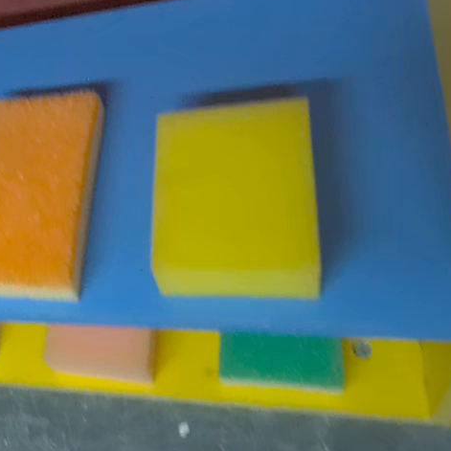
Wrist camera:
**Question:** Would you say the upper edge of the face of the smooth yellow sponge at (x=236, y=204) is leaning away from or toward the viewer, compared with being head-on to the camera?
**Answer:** away

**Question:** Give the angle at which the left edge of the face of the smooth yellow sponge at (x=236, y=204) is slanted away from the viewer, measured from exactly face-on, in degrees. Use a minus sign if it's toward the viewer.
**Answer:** 5

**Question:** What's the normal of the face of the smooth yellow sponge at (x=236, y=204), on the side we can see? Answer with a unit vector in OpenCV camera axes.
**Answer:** x=-0.09, y=-0.46, z=-0.88

